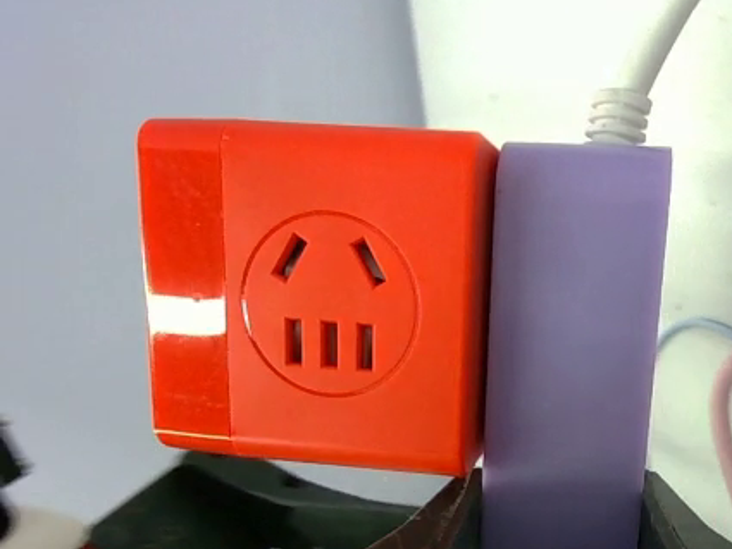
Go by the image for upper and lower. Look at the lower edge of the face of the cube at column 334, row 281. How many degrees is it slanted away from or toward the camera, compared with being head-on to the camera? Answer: away from the camera by 1°
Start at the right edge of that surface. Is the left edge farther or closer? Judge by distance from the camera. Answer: farther
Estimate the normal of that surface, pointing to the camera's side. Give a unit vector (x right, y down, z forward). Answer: (-0.32, 0.01, -0.95)
